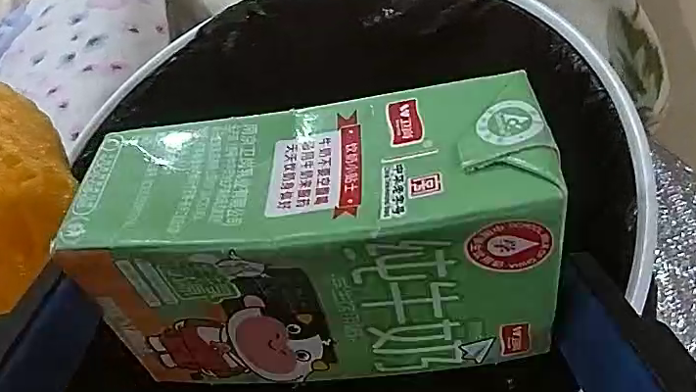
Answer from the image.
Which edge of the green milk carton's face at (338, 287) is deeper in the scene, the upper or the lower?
lower
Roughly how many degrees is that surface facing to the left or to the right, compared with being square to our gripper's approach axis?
4 degrees left
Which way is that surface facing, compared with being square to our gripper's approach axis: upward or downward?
down
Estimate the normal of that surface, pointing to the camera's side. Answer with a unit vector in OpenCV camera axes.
[-0.03, 0.70, -0.72]
